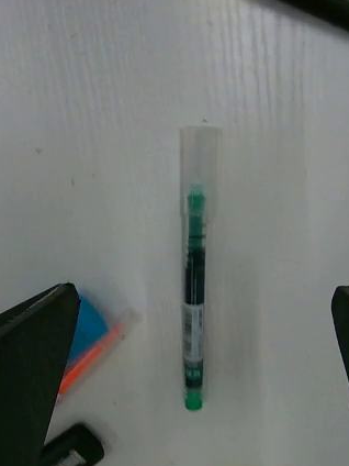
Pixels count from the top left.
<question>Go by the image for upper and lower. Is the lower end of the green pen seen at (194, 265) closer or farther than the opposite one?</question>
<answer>Farther</answer>
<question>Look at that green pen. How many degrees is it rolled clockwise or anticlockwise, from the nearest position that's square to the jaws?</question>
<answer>3° clockwise</answer>
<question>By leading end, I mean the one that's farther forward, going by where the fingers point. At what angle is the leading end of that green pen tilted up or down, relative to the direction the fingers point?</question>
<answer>51° up</answer>
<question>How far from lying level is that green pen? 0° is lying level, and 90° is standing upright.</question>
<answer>3°</answer>
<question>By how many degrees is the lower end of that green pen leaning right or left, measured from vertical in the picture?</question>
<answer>2° left</answer>
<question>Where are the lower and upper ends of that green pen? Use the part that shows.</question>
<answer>(190, 410) and (198, 126)</answer>
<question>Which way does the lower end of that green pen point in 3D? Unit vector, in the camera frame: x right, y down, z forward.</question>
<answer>(-0.02, 0.98, 0.17)</answer>
